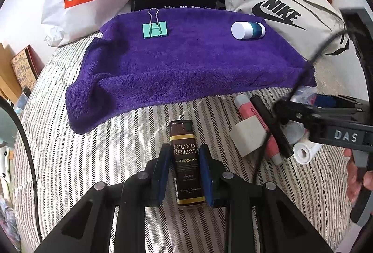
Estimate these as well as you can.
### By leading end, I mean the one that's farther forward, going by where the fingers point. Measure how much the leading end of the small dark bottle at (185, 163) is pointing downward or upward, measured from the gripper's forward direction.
Upward by 43°

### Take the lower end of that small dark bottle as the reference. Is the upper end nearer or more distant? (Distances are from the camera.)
More distant

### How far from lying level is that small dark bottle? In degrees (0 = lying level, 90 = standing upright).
1°

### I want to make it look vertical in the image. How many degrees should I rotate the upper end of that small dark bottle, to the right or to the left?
Turn it to the right by 7°

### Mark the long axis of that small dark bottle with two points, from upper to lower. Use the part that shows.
(180, 119) and (191, 205)

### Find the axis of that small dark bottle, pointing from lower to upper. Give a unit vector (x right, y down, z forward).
(-0.12, -0.89, 0.43)

